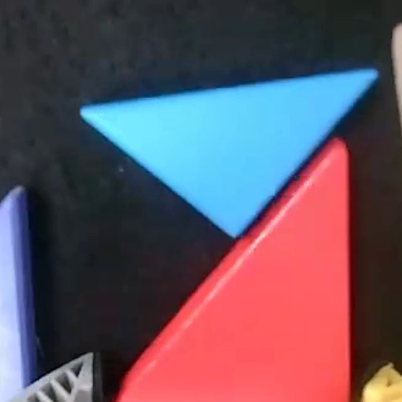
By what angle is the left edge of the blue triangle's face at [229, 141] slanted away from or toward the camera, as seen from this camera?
6° toward

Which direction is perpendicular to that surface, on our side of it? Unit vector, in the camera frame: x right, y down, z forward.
[0.06, 0.17, -0.98]

